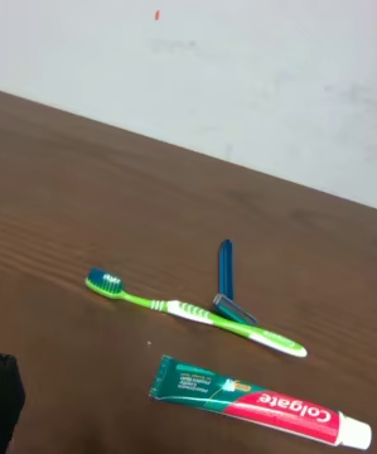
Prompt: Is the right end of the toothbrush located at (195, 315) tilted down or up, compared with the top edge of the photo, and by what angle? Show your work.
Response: Ends: right (308, 349); left (85, 281)
Result: Down by 17 degrees.

